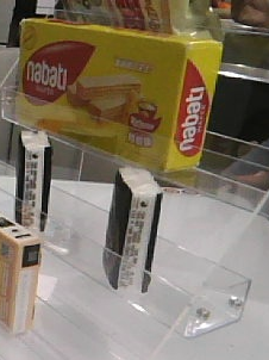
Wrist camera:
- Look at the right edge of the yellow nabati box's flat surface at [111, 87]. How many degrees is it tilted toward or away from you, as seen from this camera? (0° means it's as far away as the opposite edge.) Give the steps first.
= Normal (right, down, forward): (-0.71, 0.11, -0.70)
Result: 47 degrees toward
